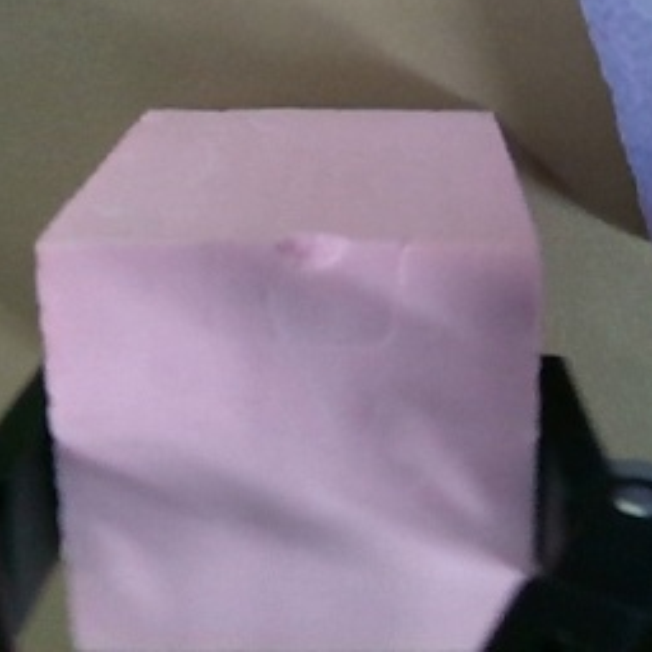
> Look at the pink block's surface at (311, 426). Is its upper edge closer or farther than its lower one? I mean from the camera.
Closer
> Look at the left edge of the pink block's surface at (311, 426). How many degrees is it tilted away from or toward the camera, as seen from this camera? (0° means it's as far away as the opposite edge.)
4 degrees away
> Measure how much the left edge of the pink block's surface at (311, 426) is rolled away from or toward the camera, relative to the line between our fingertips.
0 degrees
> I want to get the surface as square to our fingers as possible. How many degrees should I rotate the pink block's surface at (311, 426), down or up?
Turn it 7 degrees up
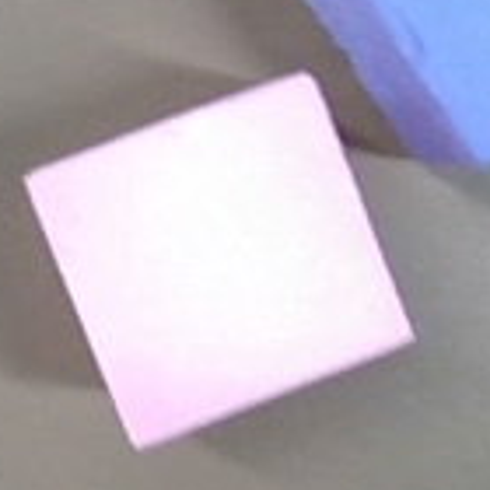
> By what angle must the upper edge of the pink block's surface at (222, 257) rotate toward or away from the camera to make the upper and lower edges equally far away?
Turn it 4 degrees away from the camera
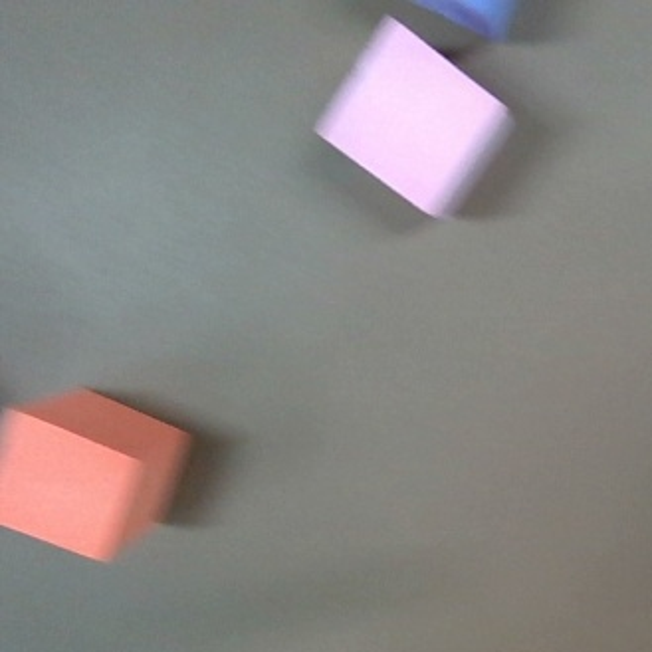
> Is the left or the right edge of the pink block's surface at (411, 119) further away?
Left
